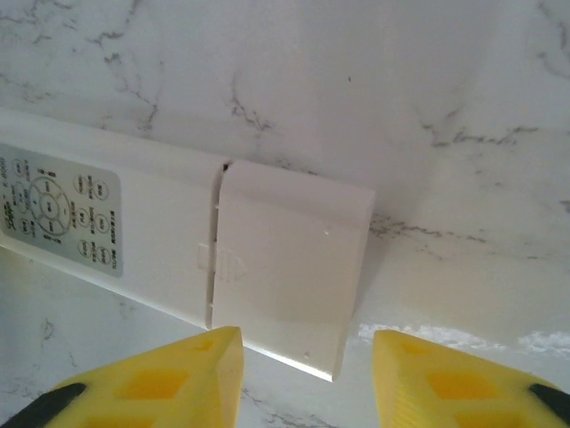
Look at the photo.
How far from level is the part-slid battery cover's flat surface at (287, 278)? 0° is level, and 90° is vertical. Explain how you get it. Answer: Normal (right, down, forward): (-0.40, 0.27, -0.88)
Up: (-0.42, 0.27, -0.87)
Result: 1°
